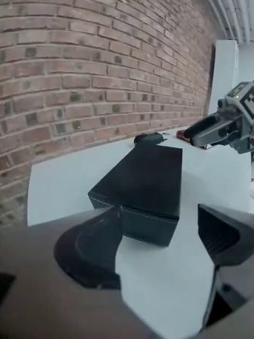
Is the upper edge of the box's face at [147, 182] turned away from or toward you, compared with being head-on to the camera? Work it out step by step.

Normal (right, down, forward): [-0.06, -0.82, -0.56]
Result: away

